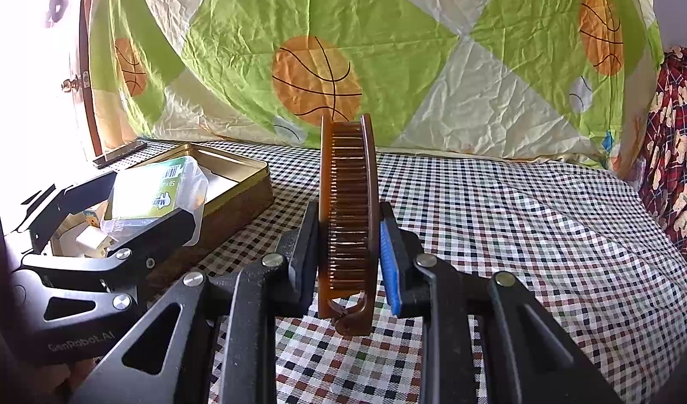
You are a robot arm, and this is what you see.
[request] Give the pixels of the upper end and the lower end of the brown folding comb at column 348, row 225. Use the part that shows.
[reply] column 352, row 113 and column 343, row 335
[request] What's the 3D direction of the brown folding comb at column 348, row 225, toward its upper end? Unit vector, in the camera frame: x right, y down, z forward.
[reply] (0.04, -0.99, 0.11)
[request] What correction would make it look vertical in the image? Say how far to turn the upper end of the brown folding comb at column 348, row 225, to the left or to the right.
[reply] Turn it 2° left.
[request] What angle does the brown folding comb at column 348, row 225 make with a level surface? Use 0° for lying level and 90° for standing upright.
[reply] 51°.
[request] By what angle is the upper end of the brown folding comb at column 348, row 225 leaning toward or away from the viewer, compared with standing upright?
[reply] 39° away.
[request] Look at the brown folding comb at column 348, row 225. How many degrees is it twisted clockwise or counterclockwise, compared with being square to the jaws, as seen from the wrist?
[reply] 3° CW.
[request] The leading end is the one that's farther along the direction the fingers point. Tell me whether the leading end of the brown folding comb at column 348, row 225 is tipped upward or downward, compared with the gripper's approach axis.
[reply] Up.
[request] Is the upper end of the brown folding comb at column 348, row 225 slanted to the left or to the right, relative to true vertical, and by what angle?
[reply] 4° right.
